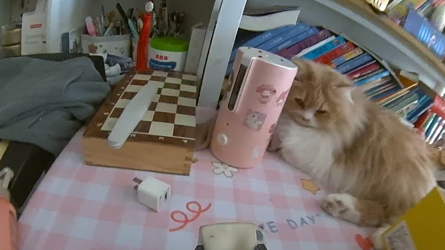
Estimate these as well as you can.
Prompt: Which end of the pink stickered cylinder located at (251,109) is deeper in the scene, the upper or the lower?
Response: lower

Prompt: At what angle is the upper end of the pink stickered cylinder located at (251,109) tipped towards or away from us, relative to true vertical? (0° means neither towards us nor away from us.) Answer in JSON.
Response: {"direction": "away", "degrees": 1}

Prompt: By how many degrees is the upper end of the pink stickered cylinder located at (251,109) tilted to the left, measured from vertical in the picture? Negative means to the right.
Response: -21

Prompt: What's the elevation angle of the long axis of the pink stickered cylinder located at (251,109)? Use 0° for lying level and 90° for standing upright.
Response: 88°

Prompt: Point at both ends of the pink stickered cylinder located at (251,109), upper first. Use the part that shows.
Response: (272,53) and (229,166)

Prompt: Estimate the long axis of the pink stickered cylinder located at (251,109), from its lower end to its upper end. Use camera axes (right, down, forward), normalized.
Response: (0.27, -0.84, -0.46)

